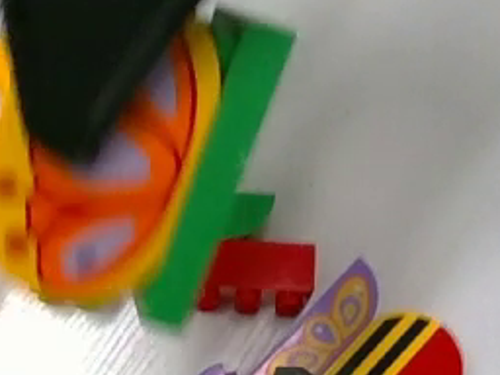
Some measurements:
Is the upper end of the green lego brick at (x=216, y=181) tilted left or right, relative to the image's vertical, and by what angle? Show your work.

Ends: upper (x=269, y=25); lower (x=167, y=326)
Result: 19° right.

